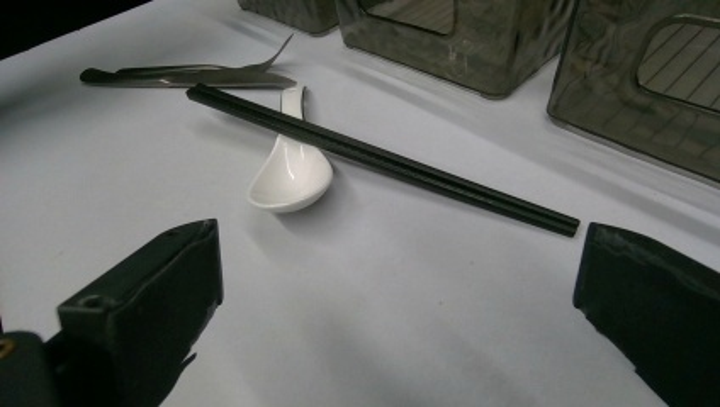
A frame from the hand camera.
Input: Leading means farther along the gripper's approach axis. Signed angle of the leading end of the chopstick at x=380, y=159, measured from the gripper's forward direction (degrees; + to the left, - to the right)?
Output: 61
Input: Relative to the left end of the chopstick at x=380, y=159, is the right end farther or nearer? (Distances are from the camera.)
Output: Nearer.
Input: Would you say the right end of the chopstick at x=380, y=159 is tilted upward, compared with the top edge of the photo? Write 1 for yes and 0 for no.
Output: 0
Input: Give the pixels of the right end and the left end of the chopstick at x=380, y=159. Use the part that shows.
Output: x=575, y=232 and x=188, y=88
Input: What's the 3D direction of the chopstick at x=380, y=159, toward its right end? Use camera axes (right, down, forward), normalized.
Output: (0.85, 0.37, -0.37)
